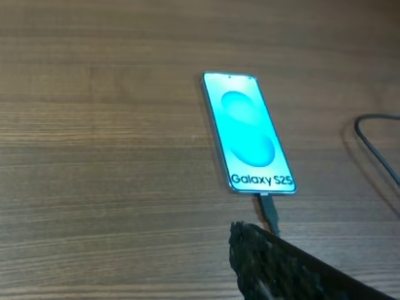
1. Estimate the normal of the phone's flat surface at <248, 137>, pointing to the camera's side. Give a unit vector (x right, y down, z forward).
[0.40, -0.45, -0.80]
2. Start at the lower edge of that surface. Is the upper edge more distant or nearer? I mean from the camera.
More distant.
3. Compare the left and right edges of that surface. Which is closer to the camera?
The left edge.
